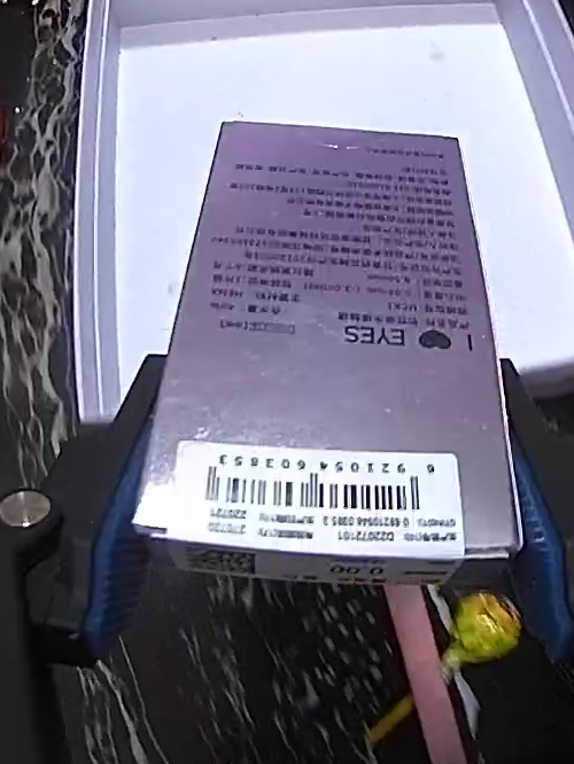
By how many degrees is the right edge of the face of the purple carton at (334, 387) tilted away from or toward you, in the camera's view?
Away by 4°
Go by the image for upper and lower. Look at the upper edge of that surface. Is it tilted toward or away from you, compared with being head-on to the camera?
Away
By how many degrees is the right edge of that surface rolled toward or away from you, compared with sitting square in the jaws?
Away by 2°
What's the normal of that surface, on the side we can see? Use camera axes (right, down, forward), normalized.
x=0.01, y=-0.53, z=-0.85
